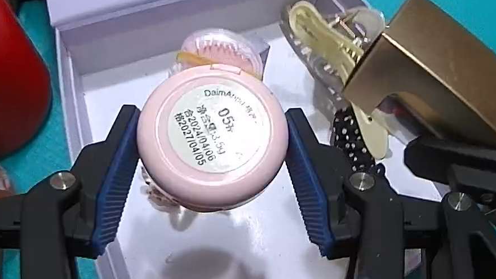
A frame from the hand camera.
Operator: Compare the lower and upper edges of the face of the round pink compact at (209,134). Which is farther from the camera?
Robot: upper
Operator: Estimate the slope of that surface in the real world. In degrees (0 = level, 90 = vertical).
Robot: 4°
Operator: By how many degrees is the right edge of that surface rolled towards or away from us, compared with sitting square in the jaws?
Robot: away by 1°
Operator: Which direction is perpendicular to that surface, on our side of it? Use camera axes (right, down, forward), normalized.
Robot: [0.14, -0.33, -0.93]
